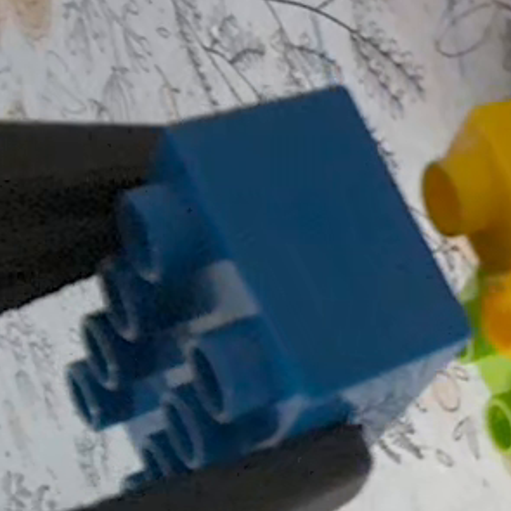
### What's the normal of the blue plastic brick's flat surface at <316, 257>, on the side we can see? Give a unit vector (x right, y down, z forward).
(0.20, -0.40, -0.89)

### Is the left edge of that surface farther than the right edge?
no

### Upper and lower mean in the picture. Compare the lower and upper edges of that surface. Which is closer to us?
the lower edge

